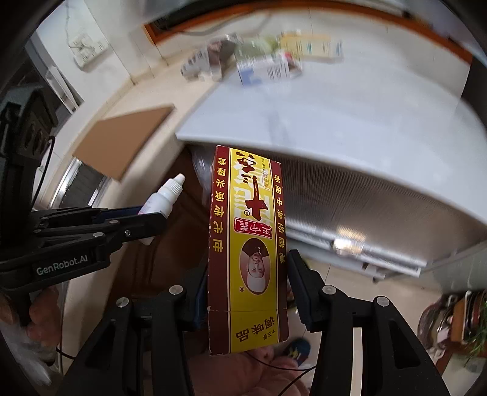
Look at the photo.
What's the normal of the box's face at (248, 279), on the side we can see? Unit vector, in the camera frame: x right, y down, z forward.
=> (0.49, -0.40, -0.78)
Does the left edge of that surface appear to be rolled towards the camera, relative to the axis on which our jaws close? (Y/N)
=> Y
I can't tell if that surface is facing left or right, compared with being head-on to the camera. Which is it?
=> Right.
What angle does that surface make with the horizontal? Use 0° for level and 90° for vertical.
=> 43 degrees.
